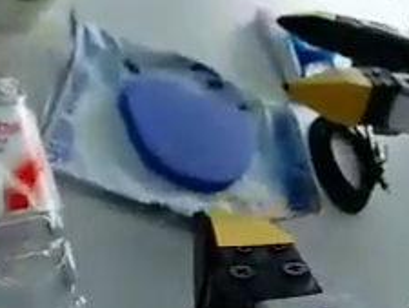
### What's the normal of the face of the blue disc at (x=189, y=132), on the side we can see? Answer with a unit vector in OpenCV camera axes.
[0.58, -0.43, -0.69]

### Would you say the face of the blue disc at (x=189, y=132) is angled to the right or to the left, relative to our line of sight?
Right

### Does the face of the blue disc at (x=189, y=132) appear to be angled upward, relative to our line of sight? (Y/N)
Y

